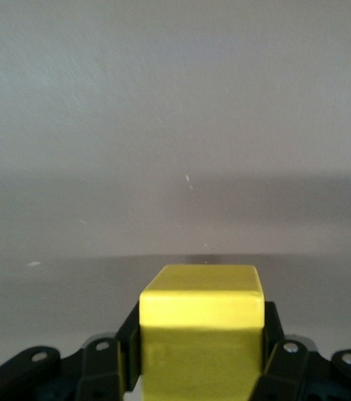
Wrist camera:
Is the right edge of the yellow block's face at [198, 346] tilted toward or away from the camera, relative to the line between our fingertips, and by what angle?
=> 0°.
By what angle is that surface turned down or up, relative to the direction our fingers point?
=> 5° up.
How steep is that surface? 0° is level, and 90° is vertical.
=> 11°.
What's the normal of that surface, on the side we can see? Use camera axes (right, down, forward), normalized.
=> (-0.15, 0.02, -0.99)
